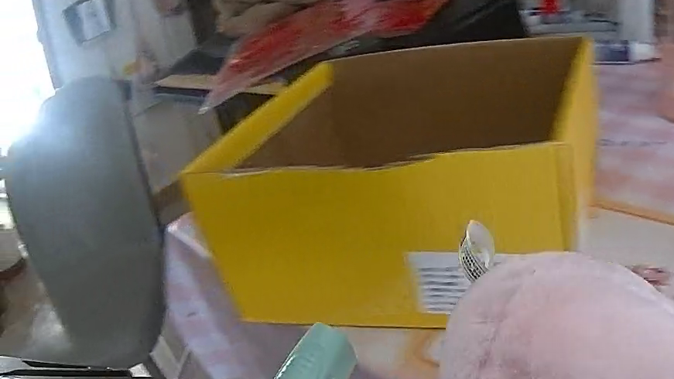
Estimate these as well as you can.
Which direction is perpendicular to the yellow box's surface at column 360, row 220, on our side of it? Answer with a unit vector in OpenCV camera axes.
[-0.40, 0.50, -0.77]
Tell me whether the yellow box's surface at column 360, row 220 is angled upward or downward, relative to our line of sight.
downward
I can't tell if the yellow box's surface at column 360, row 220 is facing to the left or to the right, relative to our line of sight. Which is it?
to the left
